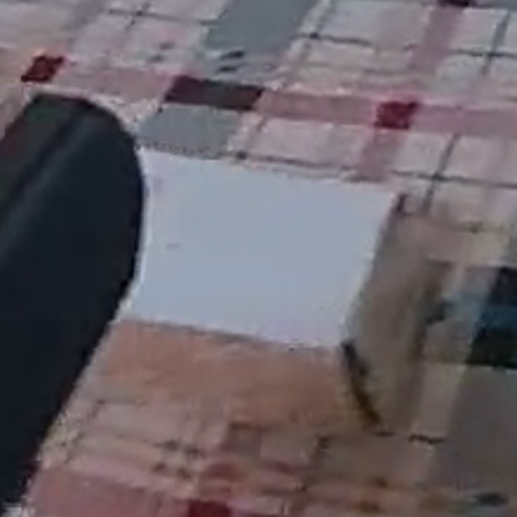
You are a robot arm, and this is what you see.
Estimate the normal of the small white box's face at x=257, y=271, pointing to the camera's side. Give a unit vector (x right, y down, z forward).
(-0.18, -0.73, -0.66)

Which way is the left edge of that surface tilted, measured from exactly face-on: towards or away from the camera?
Away.

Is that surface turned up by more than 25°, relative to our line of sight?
Yes.

